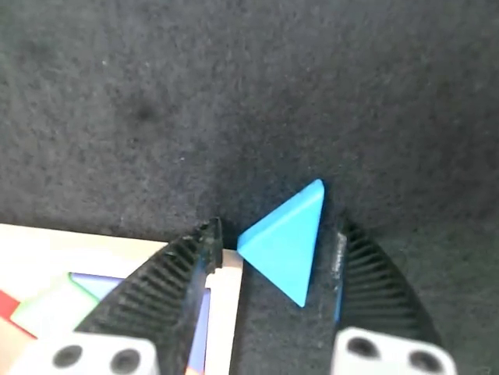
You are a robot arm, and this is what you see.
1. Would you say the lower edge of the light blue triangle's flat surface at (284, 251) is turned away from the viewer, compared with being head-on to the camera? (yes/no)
yes
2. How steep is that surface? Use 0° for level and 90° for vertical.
1°
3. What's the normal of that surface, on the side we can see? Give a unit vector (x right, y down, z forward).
x=-0.01, y=0.53, z=-0.85
